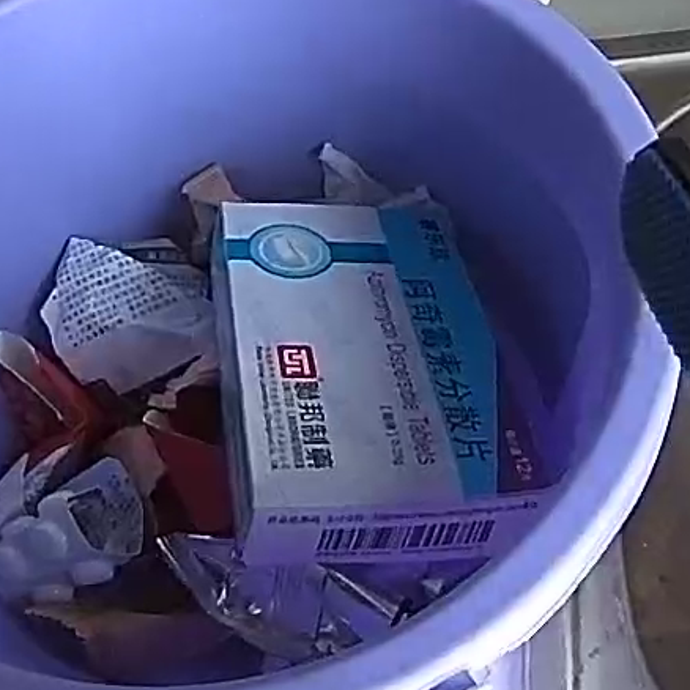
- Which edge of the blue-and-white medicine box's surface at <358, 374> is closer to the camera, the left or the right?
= The left edge
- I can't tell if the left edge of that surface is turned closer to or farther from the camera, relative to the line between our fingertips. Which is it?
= Closer to the camera
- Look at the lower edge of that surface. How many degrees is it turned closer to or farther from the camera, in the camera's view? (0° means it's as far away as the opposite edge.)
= Closer to the camera by 44 deg
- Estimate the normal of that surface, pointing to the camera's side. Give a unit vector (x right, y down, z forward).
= (0.20, -0.70, -0.69)
